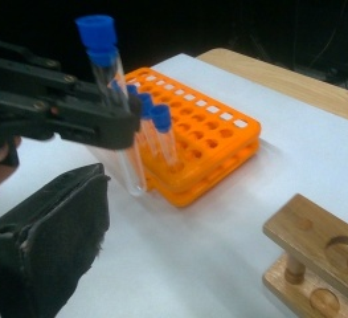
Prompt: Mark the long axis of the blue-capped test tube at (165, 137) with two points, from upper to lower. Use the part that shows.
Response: (158, 105) and (173, 168)

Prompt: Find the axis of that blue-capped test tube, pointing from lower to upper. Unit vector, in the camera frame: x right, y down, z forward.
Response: x=-0.15, y=-0.66, z=-0.73

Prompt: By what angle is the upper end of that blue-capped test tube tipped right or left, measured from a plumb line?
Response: 3 degrees right

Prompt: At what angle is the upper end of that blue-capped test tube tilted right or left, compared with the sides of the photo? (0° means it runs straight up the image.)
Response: 13 degrees left

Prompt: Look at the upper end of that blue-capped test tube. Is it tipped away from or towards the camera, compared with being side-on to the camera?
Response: towards

